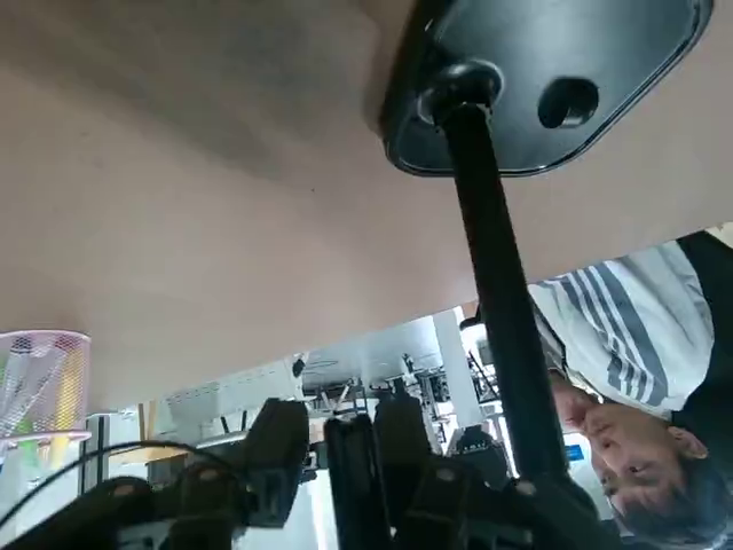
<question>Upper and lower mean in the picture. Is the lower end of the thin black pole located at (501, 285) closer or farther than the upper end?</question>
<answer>Closer</answer>
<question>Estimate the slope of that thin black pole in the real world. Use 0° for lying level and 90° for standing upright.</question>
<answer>86°</answer>
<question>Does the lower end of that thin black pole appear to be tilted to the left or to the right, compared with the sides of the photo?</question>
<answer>To the right</answer>
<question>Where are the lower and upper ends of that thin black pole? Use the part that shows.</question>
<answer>(543, 476) and (460, 105)</answer>
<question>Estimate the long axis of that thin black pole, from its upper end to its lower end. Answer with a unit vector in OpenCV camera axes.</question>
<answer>(0.12, 0.94, -0.31)</answer>
